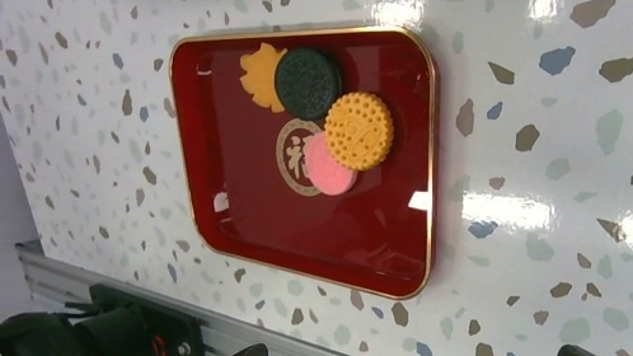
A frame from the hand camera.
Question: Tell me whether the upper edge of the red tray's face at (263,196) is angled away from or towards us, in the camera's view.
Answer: towards us

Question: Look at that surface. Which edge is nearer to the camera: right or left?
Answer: the right edge

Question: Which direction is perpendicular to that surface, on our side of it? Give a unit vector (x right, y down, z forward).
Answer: (-0.67, 0.17, -0.72)

